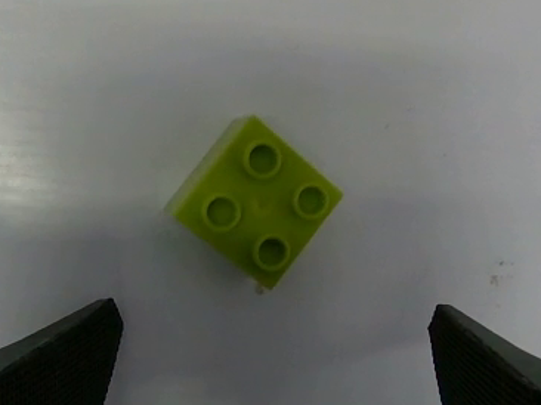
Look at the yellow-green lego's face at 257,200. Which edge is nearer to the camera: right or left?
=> The left edge.
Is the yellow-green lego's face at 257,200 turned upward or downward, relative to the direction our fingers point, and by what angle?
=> 41 degrees upward.
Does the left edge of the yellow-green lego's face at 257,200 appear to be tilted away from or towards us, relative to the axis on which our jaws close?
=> Towards us.
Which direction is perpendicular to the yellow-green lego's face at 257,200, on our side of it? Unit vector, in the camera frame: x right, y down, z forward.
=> (0.24, 0.10, -0.96)
